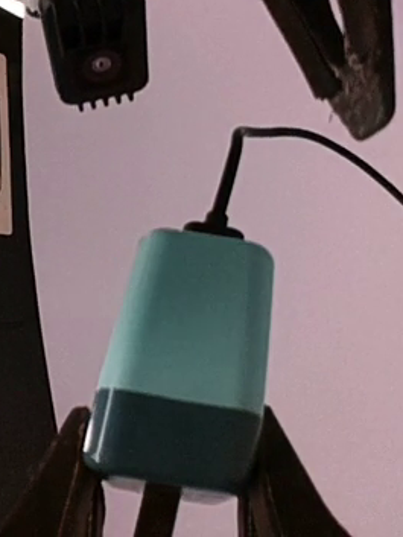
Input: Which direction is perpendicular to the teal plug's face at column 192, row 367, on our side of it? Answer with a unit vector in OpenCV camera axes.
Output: (0.09, -0.39, -0.92)
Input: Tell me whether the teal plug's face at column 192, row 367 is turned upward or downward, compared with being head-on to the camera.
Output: Up
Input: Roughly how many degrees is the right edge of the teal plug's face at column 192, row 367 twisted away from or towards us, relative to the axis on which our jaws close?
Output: Away by 2°
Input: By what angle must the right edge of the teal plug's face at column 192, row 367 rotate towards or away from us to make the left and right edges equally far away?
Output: Turn it towards us by 4°
